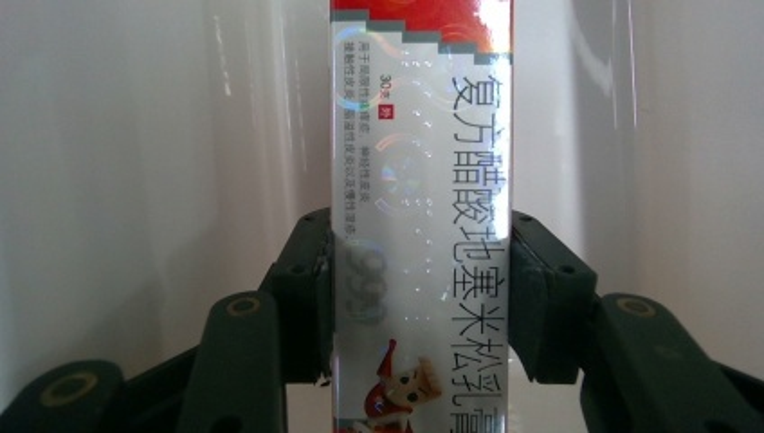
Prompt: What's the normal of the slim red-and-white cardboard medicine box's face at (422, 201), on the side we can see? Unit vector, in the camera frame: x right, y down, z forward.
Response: x=-0.01, y=0.03, z=-1.00

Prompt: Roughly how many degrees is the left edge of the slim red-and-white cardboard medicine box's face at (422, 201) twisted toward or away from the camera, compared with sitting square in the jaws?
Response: away by 1°

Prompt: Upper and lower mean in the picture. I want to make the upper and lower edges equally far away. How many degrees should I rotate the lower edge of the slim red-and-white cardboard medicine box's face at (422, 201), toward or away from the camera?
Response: 0°

